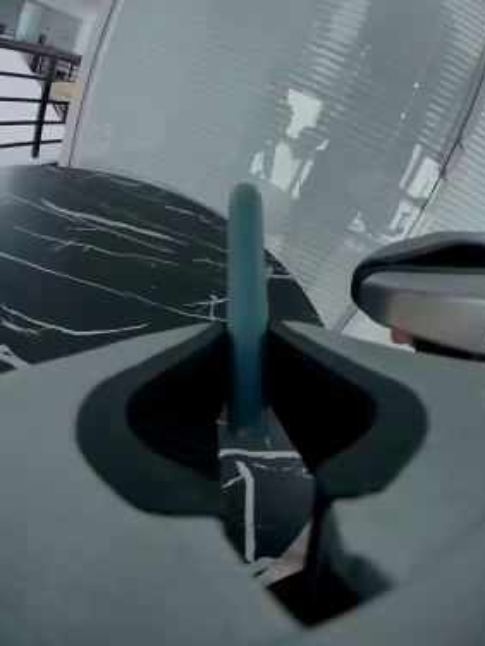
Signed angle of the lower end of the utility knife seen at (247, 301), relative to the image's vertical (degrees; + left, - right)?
-1
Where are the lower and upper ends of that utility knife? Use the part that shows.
(248, 432) and (245, 183)
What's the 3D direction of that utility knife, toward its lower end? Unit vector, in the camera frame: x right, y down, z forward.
x=0.01, y=1.00, z=-0.04
